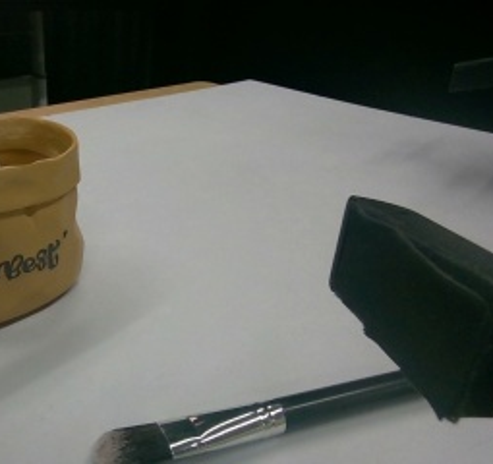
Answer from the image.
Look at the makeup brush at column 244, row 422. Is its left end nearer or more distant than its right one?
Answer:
Nearer
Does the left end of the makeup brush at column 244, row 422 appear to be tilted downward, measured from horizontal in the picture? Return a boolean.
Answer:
True
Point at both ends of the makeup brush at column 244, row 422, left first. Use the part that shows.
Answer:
column 93, row 452 and column 414, row 386
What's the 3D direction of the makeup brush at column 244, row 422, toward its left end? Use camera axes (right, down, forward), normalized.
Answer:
(-0.88, 0.09, -0.47)
